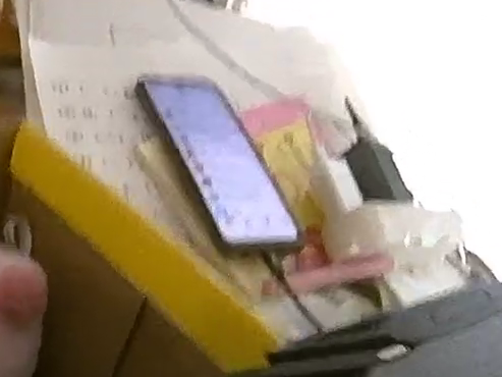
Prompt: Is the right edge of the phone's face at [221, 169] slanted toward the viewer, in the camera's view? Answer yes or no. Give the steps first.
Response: Normal (right, down, forward): x=0.45, y=-0.66, z=-0.60
Result: No

